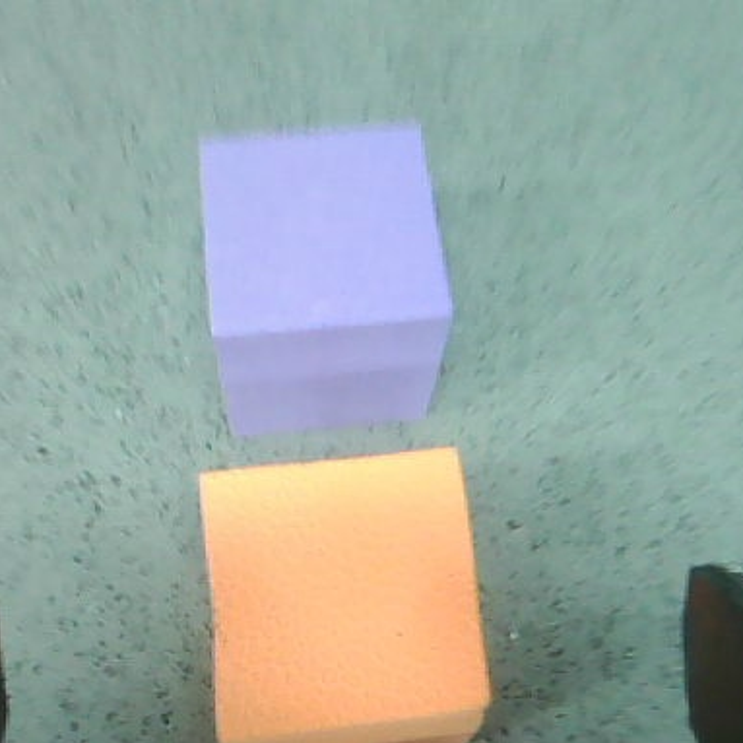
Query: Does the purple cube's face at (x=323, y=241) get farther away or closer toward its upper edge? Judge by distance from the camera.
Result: Farther away
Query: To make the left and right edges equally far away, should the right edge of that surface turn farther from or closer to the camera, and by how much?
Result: 0°
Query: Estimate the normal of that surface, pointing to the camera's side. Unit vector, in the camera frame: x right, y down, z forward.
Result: (0.04, -0.45, -0.89)
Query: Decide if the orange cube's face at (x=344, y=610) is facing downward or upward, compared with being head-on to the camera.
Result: Up
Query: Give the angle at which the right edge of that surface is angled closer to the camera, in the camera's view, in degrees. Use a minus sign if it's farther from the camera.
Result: -1
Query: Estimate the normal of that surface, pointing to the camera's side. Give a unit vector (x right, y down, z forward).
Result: (0.03, -0.46, -0.89)
